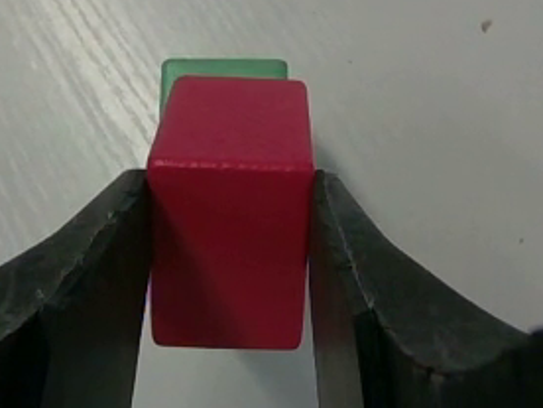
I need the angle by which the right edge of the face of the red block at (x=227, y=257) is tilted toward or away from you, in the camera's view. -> 3° toward
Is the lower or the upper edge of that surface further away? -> lower
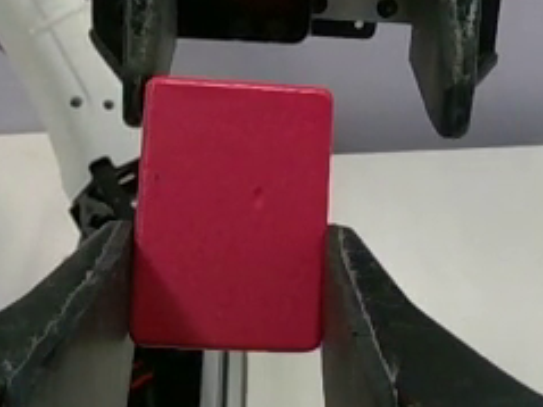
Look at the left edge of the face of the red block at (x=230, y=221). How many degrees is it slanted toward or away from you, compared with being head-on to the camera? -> 2° toward
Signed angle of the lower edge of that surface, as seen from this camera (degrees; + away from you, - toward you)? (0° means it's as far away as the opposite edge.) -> -2
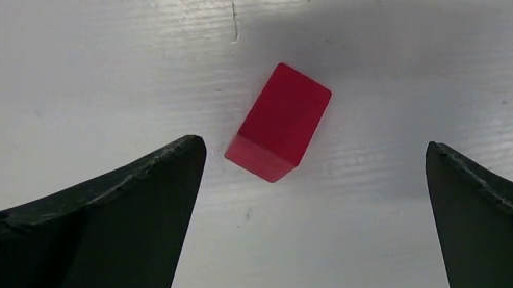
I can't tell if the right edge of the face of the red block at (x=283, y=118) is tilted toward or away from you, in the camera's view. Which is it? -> away
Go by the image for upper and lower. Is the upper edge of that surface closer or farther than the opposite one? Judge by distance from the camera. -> farther
